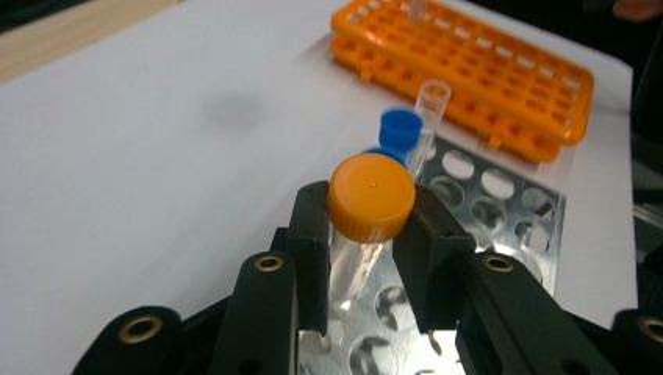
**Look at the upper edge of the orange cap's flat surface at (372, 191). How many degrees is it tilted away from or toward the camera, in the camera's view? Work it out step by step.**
Normal (right, down, forward): [0.07, -0.52, -0.85]
Result: 31 deg away from the camera.

